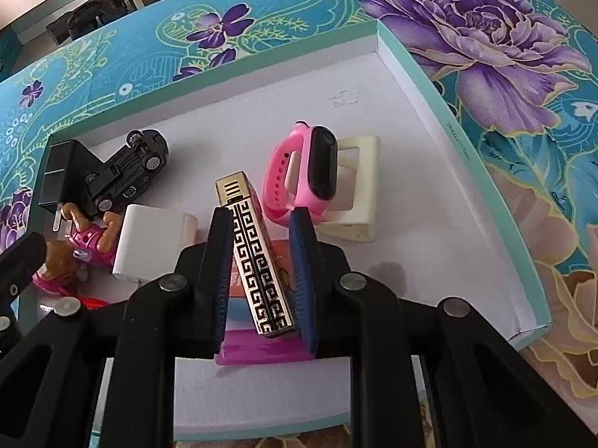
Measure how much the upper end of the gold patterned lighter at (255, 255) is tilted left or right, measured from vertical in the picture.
Left by 14 degrees.
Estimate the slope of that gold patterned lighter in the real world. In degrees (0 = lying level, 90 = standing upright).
0 degrees.
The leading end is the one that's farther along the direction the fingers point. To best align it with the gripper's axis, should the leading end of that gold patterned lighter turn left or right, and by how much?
Turn it right by 15 degrees.
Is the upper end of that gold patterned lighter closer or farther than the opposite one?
Farther.
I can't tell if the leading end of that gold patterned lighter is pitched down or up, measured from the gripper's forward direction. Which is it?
Up.
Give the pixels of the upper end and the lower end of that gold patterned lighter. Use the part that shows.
(236, 172) and (275, 336)
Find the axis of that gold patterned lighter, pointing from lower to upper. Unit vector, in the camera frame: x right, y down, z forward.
[-0.28, -0.89, 0.37]
